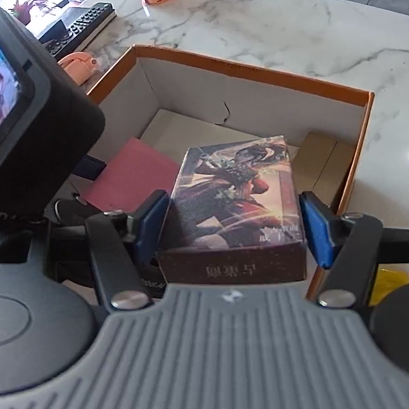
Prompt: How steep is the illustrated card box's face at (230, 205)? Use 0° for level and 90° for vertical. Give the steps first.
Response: Normal (right, down, forward): (-0.19, -0.76, -0.62)
Up: (-0.22, -0.43, -0.88)
Result: 24°

